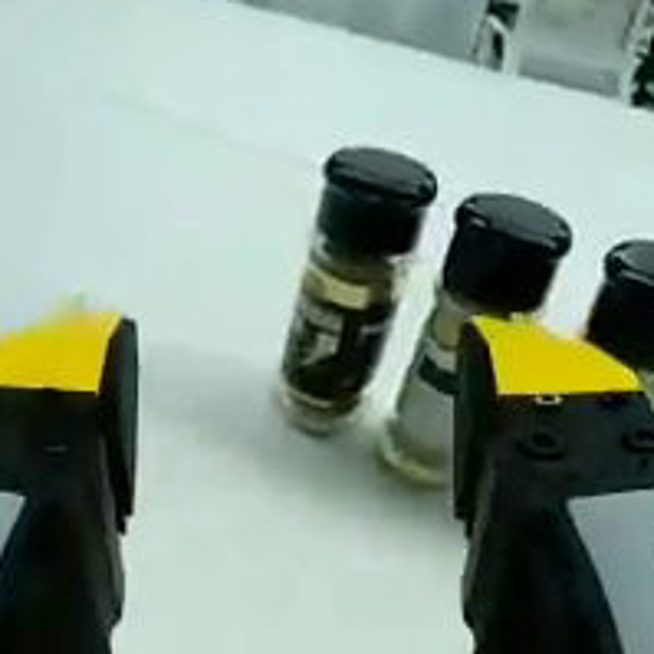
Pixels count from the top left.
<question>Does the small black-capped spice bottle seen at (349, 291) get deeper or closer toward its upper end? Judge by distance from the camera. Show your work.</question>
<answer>Ends: upper (390, 151); lower (304, 429)
Axis, lower to upper (right, down, forward): x=0.23, y=-0.80, z=-0.55
Result: closer</answer>
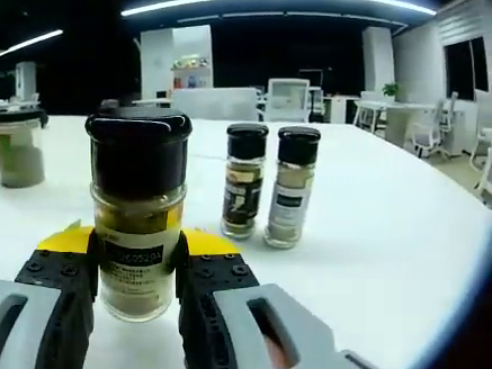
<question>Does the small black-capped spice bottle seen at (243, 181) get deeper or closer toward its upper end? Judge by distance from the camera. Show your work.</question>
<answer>Ends: upper (248, 124); lower (234, 238)
Axis, lower to upper (right, down, forward): x=0.09, y=-0.92, z=-0.38
Result: closer</answer>
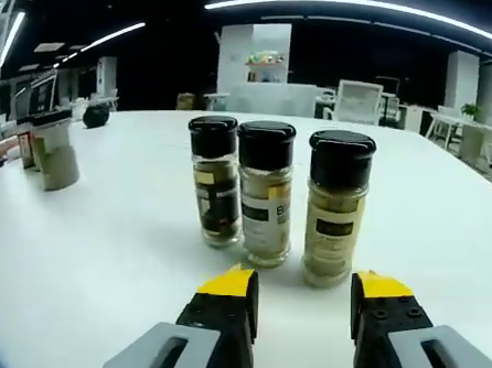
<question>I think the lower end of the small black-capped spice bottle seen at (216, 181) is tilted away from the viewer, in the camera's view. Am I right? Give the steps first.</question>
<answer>Ends: lower (224, 246); upper (212, 115)
Axis, upper to lower (right, down, forward): x=0.04, y=0.92, z=0.39
Result: yep</answer>
